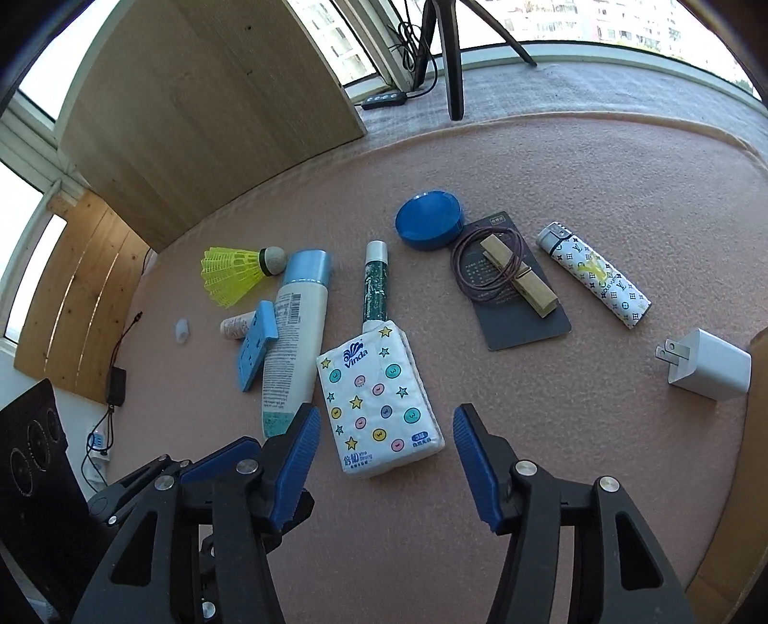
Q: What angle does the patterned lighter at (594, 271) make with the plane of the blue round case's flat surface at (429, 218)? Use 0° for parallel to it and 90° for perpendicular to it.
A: 0 deg
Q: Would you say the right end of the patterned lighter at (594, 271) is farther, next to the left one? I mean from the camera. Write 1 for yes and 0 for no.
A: 0
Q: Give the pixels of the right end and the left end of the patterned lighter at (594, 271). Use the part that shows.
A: (641, 320) and (543, 227)
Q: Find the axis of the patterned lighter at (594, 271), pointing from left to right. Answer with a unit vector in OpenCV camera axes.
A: [0.48, 0.68, -0.56]
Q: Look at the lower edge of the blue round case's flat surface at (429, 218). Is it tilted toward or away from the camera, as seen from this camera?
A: Toward the camera
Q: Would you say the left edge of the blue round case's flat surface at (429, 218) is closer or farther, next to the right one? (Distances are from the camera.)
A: Farther
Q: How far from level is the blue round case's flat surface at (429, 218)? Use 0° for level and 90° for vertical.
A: 1 deg
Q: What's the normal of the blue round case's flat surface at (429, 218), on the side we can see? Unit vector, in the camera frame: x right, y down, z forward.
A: [-0.42, -0.37, -0.83]
